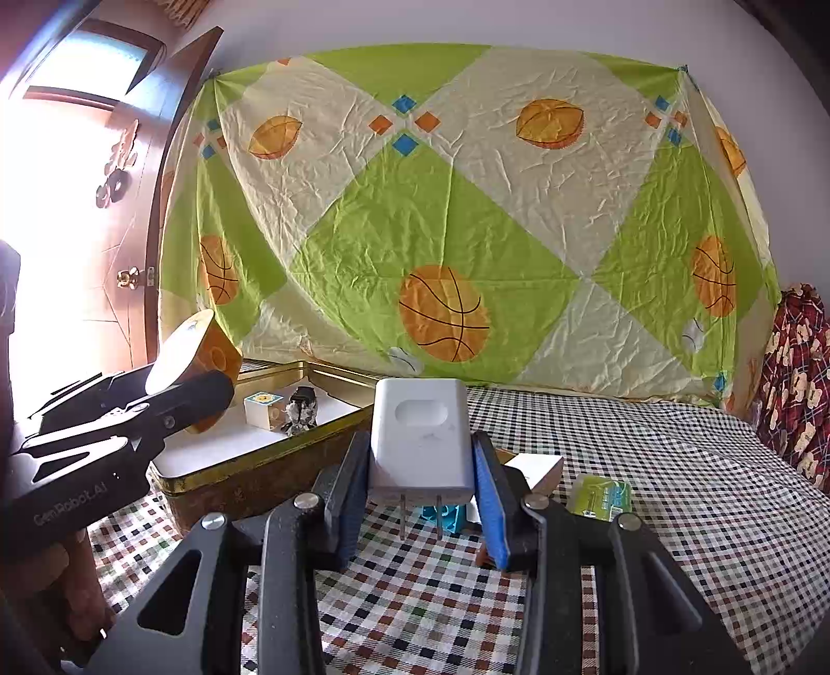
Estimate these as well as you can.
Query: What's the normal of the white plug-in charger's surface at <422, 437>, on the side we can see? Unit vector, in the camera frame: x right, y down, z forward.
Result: (0.00, -0.71, -0.70)
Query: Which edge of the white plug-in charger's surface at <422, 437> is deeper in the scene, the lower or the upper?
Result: the upper edge
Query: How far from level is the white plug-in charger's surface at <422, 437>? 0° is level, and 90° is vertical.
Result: 36 degrees
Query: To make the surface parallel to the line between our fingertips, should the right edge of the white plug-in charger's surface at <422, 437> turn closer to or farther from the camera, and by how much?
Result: 0 degrees
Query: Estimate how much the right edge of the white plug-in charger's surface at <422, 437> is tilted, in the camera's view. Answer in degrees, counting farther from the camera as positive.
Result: 1
